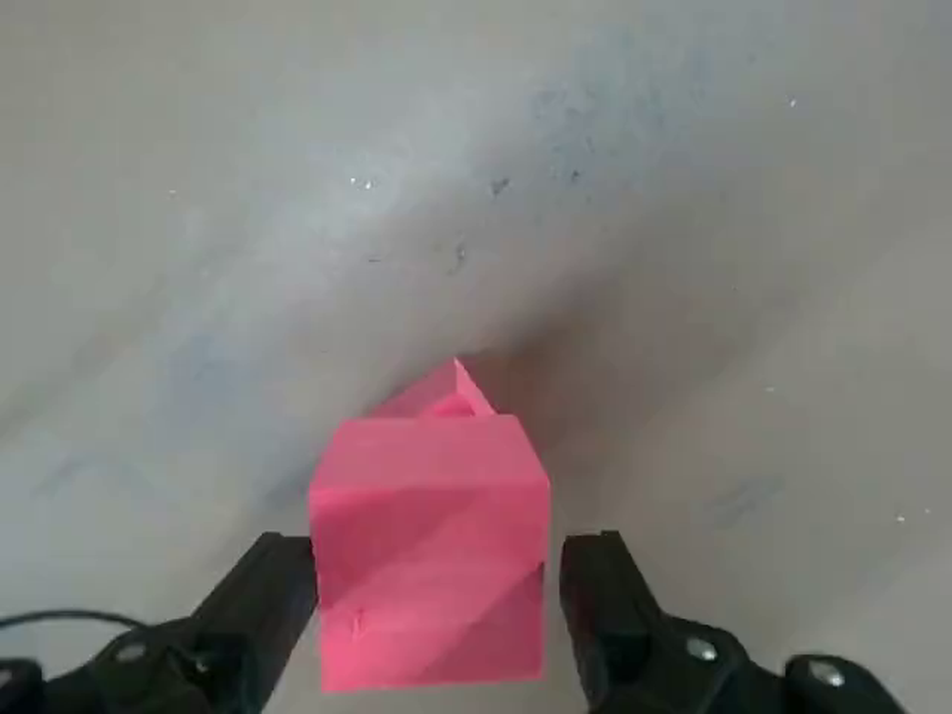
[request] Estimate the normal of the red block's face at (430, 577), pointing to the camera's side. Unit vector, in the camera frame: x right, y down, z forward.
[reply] x=0.05, y=0.19, z=-0.98
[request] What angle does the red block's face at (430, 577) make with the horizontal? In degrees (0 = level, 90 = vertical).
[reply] 1 degree.
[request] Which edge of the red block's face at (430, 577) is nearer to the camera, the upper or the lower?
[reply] Upper.
